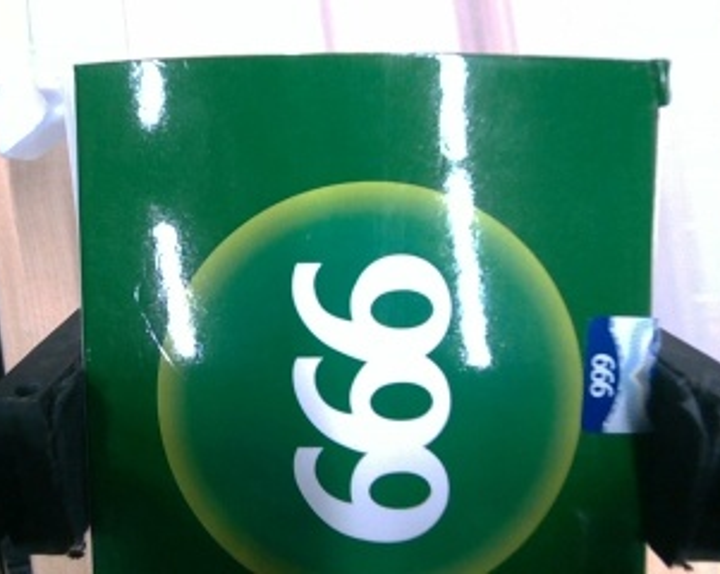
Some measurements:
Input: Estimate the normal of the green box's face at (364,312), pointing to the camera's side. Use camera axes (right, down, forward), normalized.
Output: (0.12, 0.09, -0.99)
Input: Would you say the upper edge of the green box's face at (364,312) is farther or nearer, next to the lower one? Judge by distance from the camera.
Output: nearer
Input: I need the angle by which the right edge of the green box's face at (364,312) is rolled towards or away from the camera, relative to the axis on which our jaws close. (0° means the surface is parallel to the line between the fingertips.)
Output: 0°
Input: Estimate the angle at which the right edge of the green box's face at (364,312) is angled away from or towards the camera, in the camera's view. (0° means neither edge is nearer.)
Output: 7° away
